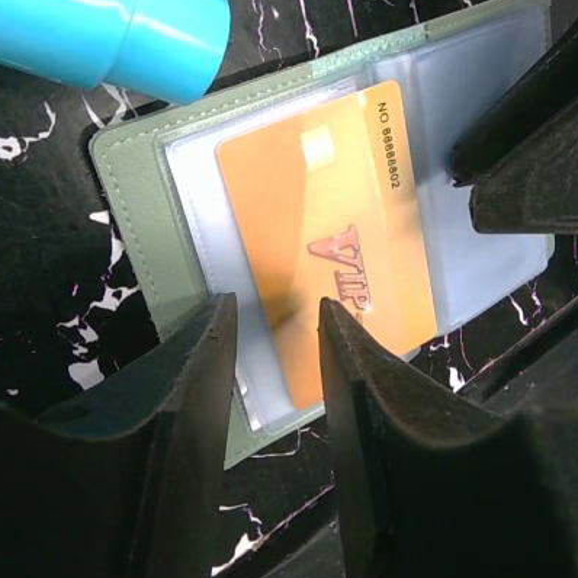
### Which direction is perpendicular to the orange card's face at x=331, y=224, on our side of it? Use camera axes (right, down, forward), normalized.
x=0.44, y=0.35, z=-0.83

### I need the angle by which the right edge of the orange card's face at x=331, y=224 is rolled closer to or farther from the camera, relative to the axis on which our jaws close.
25° farther

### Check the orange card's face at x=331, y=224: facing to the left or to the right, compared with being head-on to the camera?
Right

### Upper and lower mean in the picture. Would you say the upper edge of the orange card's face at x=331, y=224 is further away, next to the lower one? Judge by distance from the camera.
Nope

